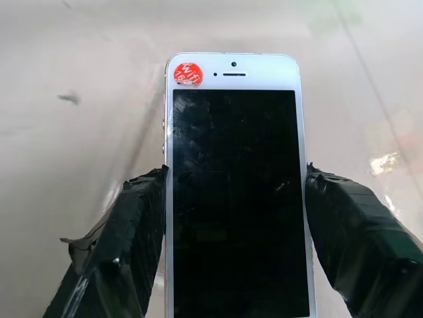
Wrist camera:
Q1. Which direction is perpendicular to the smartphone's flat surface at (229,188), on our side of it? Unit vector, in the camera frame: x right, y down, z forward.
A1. (0.04, -0.22, -0.97)

